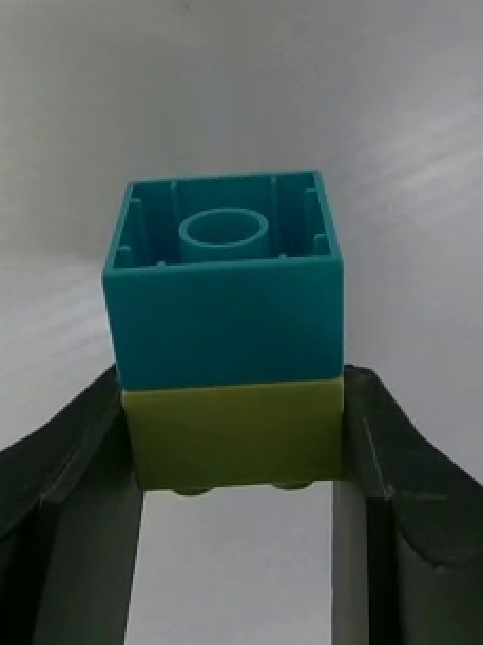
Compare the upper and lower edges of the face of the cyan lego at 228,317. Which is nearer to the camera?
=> the upper edge
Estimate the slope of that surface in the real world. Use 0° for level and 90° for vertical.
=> 12 deg
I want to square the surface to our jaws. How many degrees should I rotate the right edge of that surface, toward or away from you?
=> turn it toward me by 1 deg
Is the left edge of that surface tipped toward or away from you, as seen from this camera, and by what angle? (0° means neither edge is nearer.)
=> away from me by 1 deg
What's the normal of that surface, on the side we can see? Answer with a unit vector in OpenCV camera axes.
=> (0.00, 0.54, -0.84)
